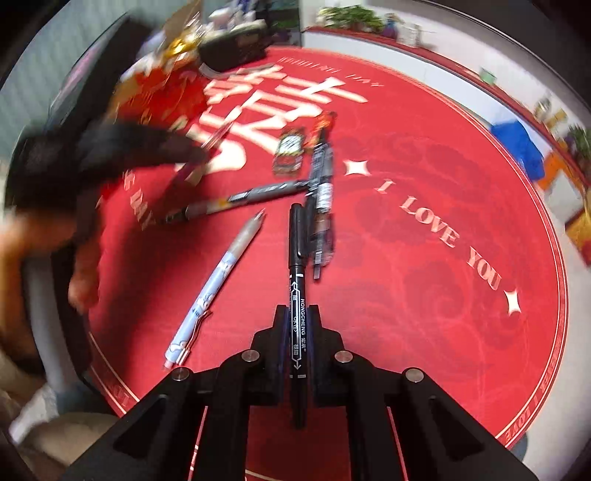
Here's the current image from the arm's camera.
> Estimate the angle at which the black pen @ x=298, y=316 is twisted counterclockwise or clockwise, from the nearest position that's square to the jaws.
1° counterclockwise
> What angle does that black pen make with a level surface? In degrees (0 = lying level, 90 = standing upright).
2°
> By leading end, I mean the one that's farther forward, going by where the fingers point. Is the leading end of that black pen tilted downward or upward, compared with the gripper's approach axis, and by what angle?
47° upward
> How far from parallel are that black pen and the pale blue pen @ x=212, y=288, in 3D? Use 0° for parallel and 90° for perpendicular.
28°
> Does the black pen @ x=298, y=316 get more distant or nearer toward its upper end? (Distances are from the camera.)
More distant
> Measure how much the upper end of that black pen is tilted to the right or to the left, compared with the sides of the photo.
1° to the left
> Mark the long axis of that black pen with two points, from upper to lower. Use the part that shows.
x=296, y=203 and x=299, y=427
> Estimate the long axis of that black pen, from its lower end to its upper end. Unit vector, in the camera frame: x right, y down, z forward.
x=-0.01, y=-0.86, z=0.52
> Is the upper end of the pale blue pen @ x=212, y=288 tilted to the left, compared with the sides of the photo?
No
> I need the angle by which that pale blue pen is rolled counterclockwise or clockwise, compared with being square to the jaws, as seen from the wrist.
33° clockwise
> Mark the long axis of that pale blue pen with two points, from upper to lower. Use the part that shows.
x=263, y=208 and x=167, y=369
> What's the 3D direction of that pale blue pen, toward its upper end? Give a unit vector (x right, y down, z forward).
x=0.45, y=-0.80, z=0.40
